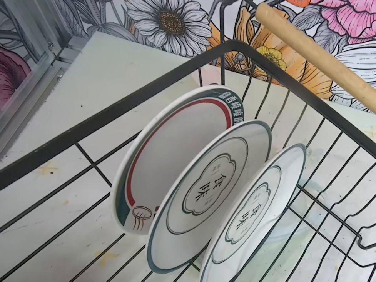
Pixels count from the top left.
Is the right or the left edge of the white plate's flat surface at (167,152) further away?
right
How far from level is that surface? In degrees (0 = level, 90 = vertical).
86°
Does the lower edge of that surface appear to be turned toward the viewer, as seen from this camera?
no
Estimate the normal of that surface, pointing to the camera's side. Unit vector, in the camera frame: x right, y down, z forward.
x=0.68, y=0.53, z=-0.51
